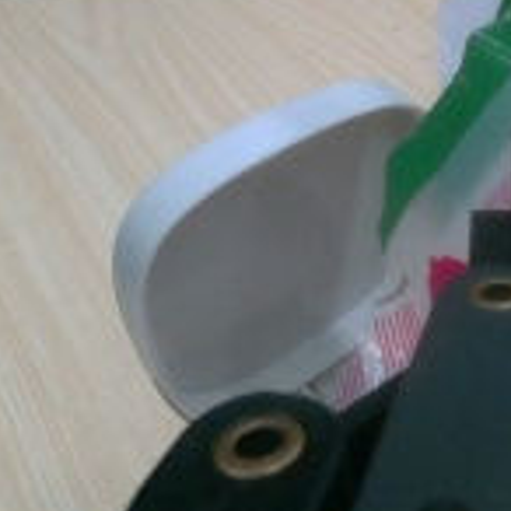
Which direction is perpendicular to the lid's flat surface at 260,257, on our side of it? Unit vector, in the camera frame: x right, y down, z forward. x=0.56, y=0.63, z=-0.54
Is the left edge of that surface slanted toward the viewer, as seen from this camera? yes
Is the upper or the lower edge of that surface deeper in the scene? lower
